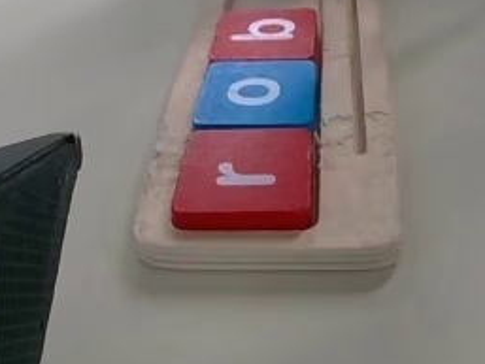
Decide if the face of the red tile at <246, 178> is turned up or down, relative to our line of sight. up
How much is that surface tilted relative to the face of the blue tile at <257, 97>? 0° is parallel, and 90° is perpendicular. 2°
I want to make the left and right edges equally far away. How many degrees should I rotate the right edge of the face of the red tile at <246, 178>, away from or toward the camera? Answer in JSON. {"turn": "away", "degrees": 9}
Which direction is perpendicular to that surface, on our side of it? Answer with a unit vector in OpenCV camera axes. [-0.10, -0.75, -0.65]
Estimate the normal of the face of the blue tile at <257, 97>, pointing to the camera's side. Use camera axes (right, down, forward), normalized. [-0.11, -0.77, -0.63]
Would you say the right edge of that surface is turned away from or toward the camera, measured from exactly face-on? toward
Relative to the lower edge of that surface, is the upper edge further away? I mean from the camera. yes
